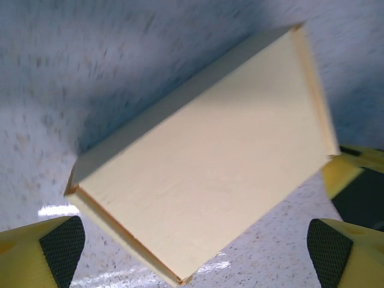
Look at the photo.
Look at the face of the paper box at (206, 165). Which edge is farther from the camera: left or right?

right

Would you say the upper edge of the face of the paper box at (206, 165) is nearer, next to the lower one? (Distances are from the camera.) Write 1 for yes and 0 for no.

1

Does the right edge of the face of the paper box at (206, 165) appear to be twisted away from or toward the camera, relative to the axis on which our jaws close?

away

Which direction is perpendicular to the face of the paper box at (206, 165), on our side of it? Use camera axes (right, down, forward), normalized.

[0.34, 0.30, -0.89]

